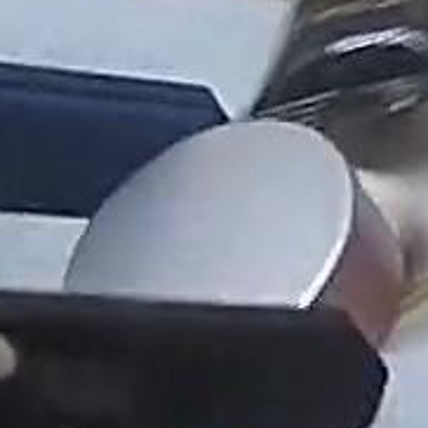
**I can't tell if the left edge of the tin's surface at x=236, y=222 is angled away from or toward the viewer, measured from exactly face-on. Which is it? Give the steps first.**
Normal (right, down, forward): [-0.34, -0.64, -0.69]
Result: away

